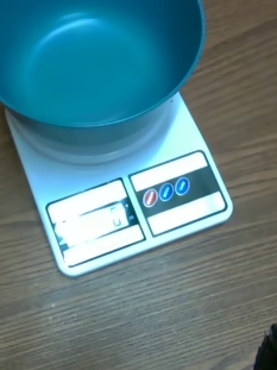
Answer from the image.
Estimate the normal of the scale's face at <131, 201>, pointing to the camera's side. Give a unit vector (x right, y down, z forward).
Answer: (0.14, -0.28, -0.95)
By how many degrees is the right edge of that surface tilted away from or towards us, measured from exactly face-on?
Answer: 7 deg away
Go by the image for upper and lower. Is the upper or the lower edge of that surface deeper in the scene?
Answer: upper
